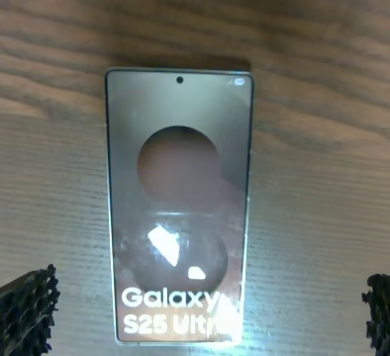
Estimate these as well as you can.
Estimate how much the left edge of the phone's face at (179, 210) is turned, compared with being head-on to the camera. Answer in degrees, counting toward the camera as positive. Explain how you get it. Normal (right, down, forward): (-0.01, 0.22, -0.98)
Result: -3
